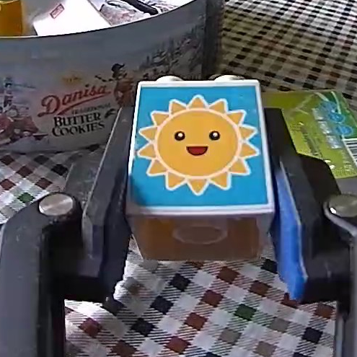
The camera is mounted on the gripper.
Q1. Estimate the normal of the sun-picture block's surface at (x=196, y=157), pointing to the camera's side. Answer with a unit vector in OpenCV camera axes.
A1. (-0.06, -0.49, -0.87)

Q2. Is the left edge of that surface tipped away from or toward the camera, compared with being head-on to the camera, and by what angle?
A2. 2 degrees away

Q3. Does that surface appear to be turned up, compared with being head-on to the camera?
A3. yes

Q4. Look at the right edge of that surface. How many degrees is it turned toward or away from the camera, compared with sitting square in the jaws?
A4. 2 degrees toward

